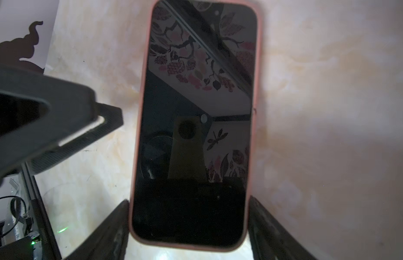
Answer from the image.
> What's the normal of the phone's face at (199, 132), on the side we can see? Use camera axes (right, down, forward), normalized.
x=0.02, y=-0.06, z=-1.00
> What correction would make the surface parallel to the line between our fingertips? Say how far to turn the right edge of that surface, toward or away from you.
Turn it 3 deg away from me.
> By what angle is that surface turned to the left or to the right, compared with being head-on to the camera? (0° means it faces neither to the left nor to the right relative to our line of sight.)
0 deg.
